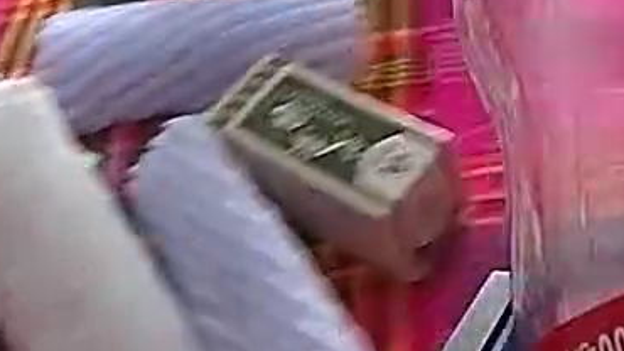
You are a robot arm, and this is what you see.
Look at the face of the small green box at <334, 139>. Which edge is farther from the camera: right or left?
The left edge
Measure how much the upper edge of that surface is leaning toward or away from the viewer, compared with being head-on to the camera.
43 deg away from the viewer
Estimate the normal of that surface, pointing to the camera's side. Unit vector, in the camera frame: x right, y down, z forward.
(-0.28, -0.63, -0.72)
